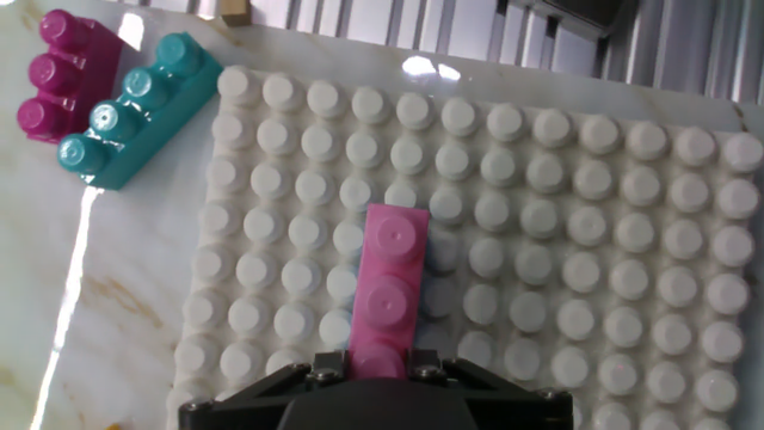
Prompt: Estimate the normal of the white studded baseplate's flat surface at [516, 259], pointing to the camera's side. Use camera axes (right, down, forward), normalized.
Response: [-0.06, -0.06, -1.00]

